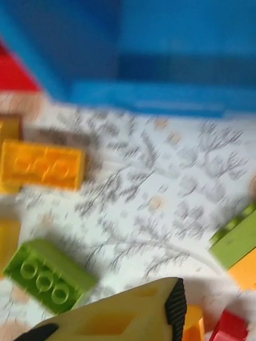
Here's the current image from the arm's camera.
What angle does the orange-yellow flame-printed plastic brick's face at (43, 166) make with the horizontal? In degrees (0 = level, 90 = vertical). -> 2°
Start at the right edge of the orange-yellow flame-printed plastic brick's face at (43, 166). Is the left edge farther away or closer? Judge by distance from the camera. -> farther away
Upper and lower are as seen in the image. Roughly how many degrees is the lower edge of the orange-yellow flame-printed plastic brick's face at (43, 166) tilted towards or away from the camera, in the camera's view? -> away by 3°
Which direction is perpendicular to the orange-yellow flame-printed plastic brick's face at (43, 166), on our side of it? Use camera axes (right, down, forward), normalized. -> [-0.44, 0.05, -0.90]
